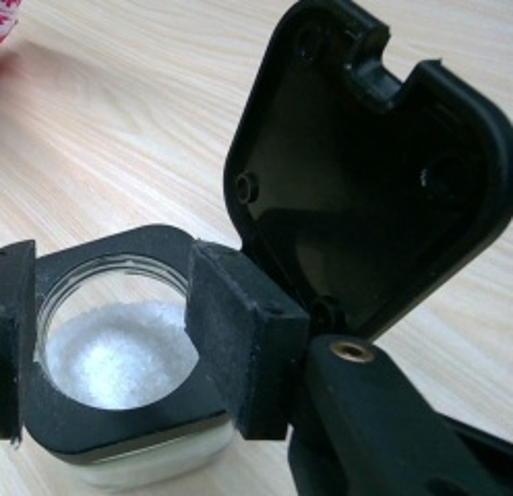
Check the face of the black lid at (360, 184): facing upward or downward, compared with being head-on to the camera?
Down.
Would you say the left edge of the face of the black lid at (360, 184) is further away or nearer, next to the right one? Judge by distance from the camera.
Further away.
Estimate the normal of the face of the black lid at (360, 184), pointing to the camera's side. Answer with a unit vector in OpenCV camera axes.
x=-0.87, y=0.15, z=-0.47
